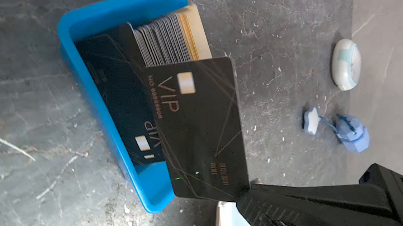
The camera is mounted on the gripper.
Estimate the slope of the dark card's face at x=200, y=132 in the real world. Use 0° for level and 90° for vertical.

64 degrees.

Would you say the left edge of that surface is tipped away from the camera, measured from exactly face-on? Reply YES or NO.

YES

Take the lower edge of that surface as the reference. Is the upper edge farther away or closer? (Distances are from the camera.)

Closer.

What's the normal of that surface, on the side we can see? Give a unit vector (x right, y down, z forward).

[-0.30, 0.38, -0.87]

